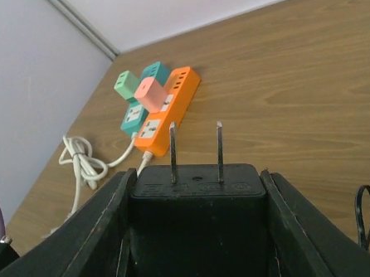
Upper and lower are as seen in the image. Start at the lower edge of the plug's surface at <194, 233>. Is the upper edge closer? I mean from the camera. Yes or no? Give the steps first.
Normal (right, down, forward): [-0.05, 0.32, -0.95]
Result: Yes.
